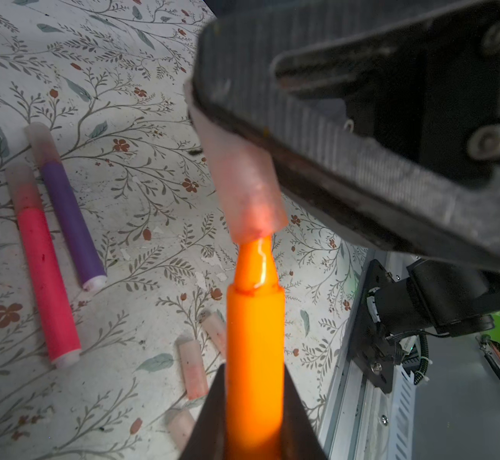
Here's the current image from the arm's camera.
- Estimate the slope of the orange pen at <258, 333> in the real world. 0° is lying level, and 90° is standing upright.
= 25°.
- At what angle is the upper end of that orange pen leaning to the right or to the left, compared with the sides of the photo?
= To the left by 3°.
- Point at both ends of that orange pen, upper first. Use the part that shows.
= <253, 236> and <264, 459>
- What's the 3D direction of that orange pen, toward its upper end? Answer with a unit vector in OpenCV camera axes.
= (-0.05, -1.00, 0.03)
